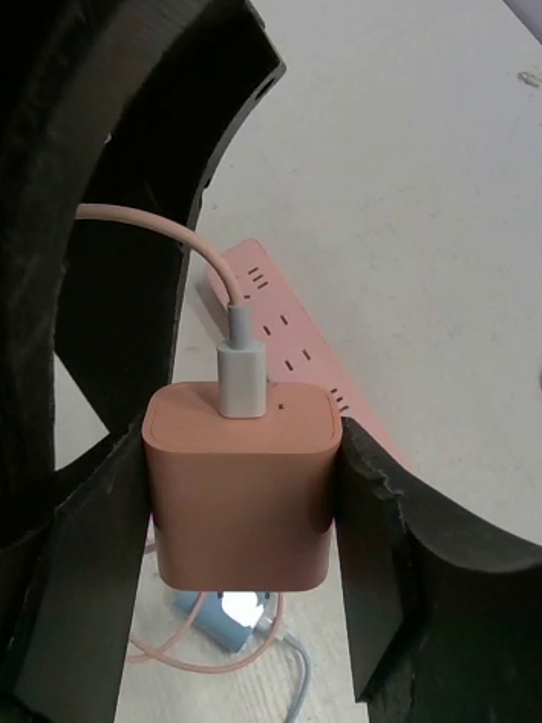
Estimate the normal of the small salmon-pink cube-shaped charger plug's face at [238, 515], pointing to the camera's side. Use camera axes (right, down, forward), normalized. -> (0.04, 0.45, -0.89)
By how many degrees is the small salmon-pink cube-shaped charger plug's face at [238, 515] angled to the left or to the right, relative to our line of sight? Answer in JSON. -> {"direction": "none", "degrees": 0}
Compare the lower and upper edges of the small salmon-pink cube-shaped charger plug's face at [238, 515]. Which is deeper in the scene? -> lower
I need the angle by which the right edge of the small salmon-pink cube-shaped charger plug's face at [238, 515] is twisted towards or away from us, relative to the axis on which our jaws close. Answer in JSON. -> {"direction": "away", "degrees": 3}
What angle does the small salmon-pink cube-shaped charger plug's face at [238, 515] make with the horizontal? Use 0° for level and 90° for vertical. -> 55°
